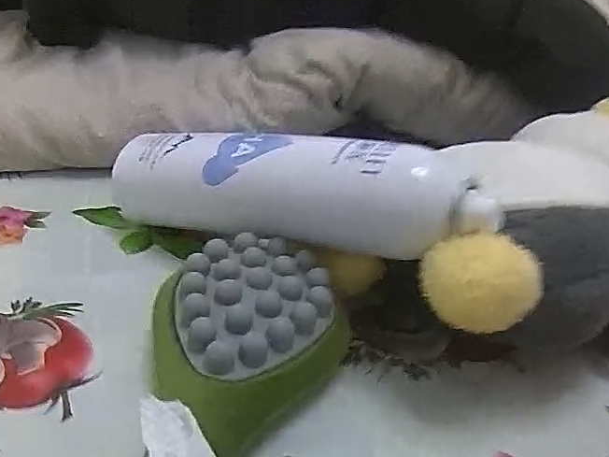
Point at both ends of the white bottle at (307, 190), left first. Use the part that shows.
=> (112, 177) and (501, 219)
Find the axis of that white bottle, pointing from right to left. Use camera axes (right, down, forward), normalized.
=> [-0.86, -0.14, 0.49]
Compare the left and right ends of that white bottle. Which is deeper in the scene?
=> left
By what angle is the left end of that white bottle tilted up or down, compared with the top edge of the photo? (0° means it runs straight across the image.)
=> up by 6°
